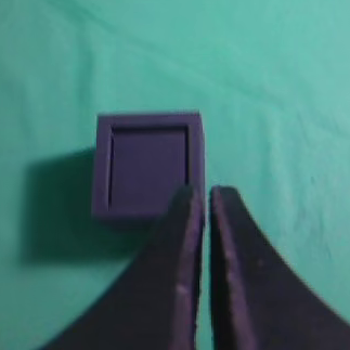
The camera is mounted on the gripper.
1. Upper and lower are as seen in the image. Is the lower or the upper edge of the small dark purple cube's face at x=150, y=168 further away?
upper
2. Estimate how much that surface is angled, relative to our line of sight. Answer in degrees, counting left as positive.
11
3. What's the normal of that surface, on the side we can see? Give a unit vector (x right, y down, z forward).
(-0.15, -0.22, -0.96)
